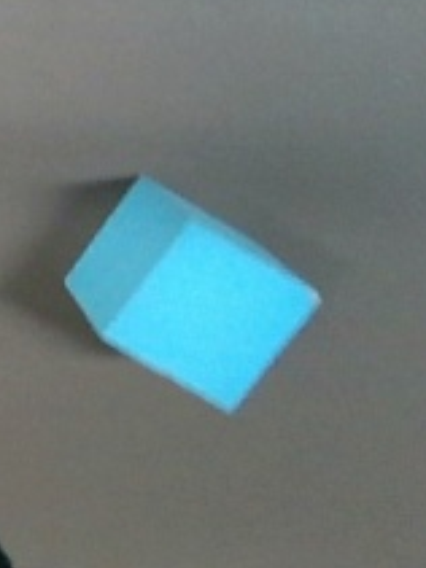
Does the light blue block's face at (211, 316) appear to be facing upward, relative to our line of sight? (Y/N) N
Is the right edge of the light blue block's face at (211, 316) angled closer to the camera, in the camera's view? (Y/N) N
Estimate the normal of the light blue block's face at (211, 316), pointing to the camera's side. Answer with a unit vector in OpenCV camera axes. x=0.36, y=0.37, z=-0.86
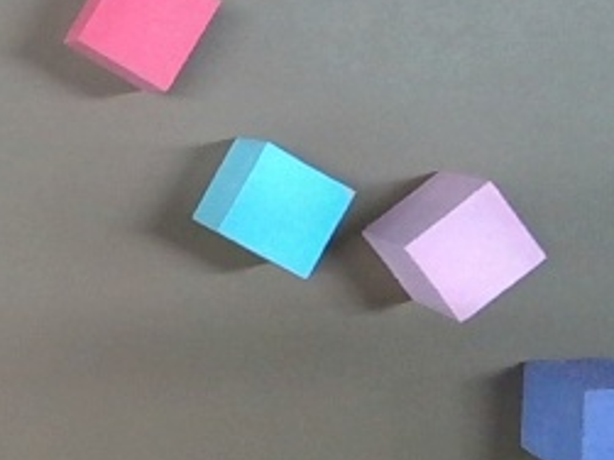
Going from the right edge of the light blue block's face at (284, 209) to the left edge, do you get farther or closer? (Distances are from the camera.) Closer.
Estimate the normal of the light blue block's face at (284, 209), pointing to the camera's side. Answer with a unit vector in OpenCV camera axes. x=0.37, y=0.14, z=-0.92
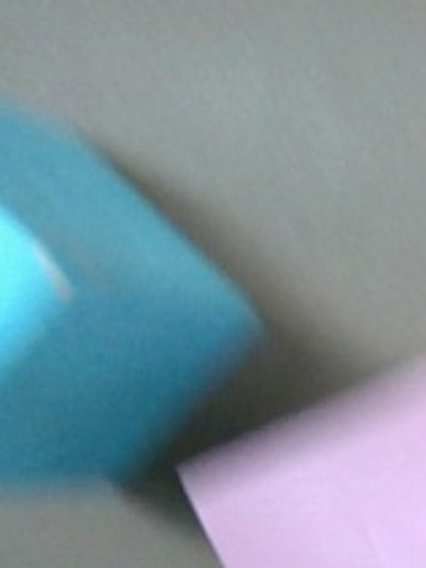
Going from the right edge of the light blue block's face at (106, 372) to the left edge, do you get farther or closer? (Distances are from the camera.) Closer.
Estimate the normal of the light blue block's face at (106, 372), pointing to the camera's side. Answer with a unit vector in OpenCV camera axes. x=0.57, y=0.66, z=-0.50
